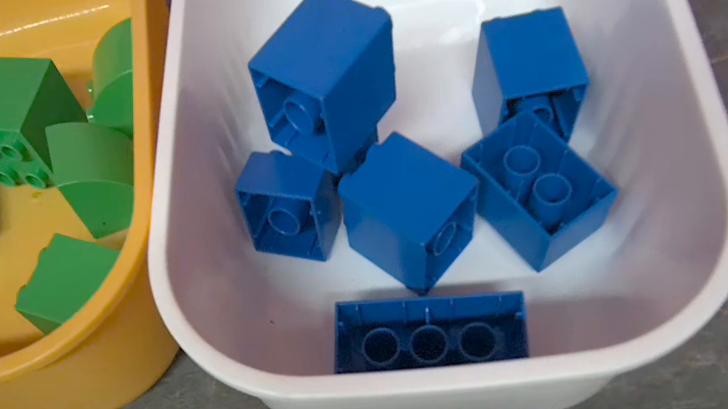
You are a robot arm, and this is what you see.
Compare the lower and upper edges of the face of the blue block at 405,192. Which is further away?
Upper

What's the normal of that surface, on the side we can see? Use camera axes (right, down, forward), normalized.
(-0.11, -0.60, -0.79)

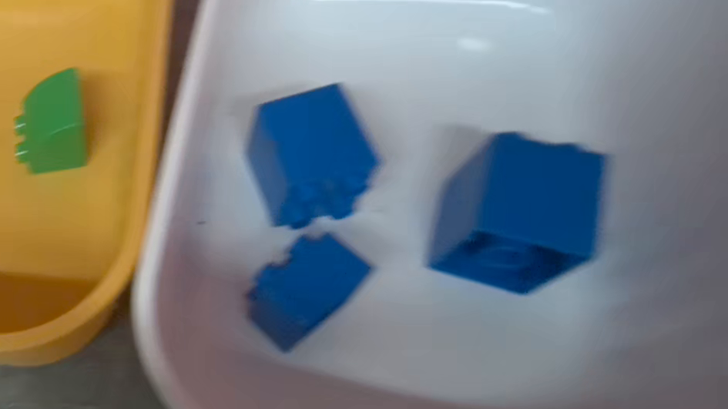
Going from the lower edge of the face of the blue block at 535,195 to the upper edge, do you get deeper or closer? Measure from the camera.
Deeper

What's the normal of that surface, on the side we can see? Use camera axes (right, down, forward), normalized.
(0.31, -0.50, -0.81)

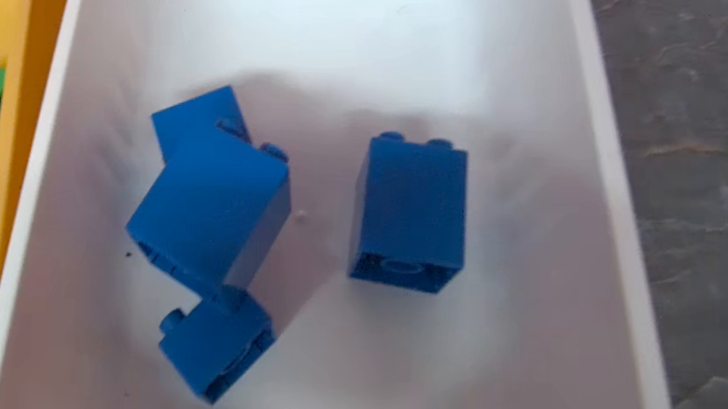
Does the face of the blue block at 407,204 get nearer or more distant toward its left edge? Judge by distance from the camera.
Nearer

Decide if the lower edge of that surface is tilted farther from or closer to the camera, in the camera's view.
Closer

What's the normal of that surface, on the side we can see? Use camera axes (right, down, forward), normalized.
(0.13, -0.39, -0.91)

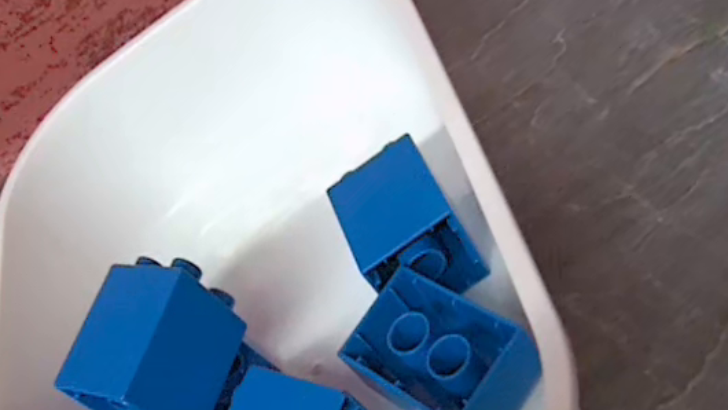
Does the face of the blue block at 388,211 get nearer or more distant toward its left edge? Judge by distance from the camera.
More distant

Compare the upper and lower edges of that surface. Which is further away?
Upper

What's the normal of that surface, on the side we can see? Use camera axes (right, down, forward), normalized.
(-0.48, -0.58, -0.66)

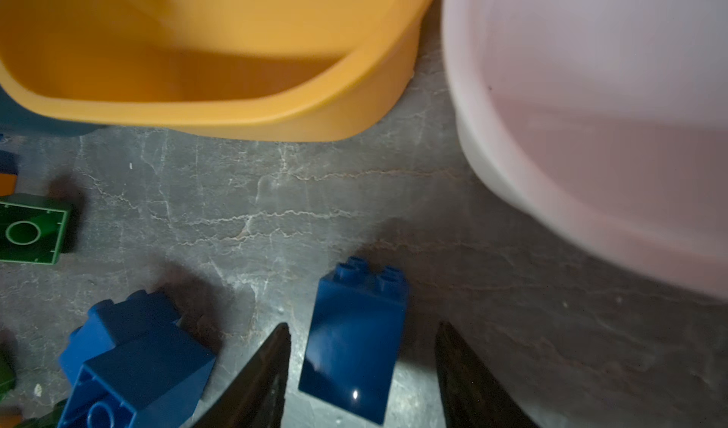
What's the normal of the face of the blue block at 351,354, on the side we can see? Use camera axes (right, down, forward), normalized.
(-0.14, -0.04, -0.99)

